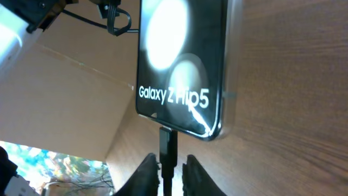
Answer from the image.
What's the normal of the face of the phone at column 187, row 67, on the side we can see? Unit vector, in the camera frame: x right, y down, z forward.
x=-0.77, y=-0.03, z=-0.63
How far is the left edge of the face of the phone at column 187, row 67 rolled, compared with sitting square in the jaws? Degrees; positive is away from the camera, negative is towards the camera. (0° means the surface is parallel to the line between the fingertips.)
51
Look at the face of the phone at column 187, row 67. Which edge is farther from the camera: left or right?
the left edge
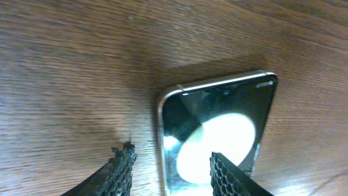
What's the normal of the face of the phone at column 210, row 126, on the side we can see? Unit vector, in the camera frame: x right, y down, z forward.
x=0.33, y=0.45, z=-0.83
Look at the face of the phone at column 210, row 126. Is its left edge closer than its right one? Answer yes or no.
yes
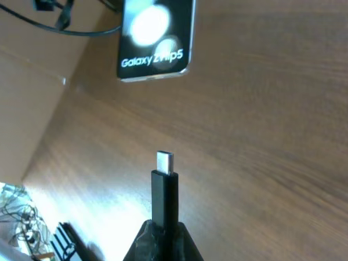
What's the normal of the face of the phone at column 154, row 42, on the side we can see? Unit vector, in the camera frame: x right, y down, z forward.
x=-0.43, y=-0.14, z=-0.89
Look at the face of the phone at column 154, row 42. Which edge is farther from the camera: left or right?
the left edge
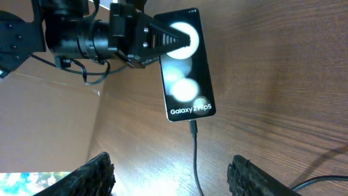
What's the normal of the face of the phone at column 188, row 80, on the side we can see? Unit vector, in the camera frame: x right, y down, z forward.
x=0.01, y=-0.05, z=-1.00
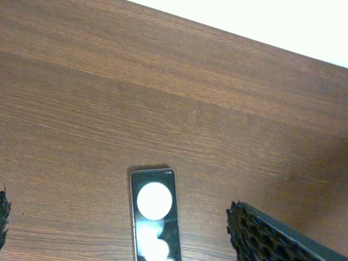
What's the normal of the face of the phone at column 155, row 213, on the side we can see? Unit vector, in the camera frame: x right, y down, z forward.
x=0.38, y=-0.13, z=-0.92
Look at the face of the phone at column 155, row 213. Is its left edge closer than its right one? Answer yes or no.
yes
